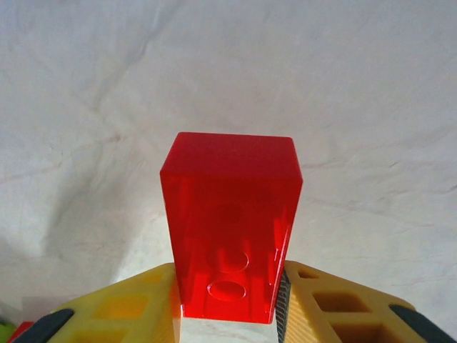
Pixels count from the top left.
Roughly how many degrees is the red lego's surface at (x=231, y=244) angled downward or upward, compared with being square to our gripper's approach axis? Downward by 5 degrees.
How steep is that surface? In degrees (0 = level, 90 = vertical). 8 degrees.
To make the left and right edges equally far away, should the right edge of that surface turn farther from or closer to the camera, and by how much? Turn it farther from the camera by 3 degrees.
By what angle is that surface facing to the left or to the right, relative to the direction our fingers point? To the left by 3 degrees.
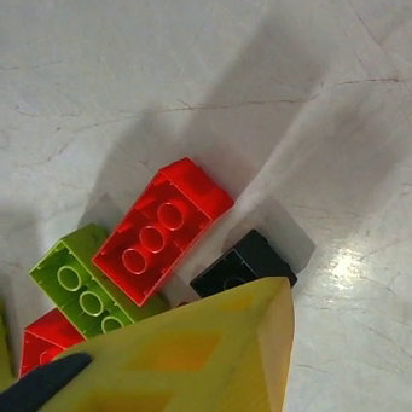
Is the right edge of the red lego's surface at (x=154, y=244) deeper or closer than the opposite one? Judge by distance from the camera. Closer.
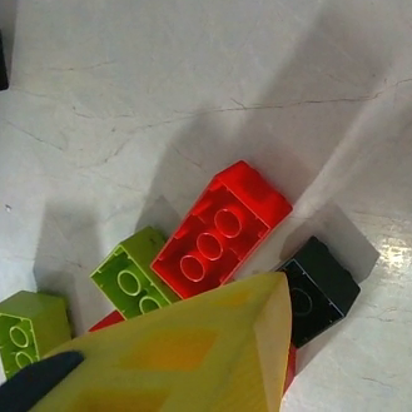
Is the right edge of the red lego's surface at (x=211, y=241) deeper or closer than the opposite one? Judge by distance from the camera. Closer.
